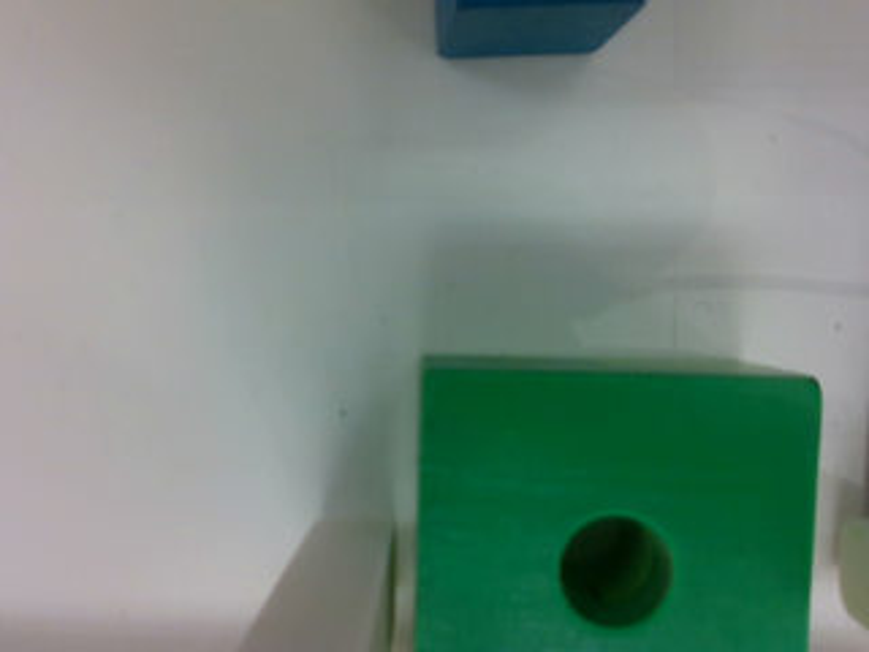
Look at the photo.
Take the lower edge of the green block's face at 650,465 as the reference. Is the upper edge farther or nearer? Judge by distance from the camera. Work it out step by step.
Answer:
Normal (right, down, forward): [0.01, 0.07, -1.00]
Result: Nearer
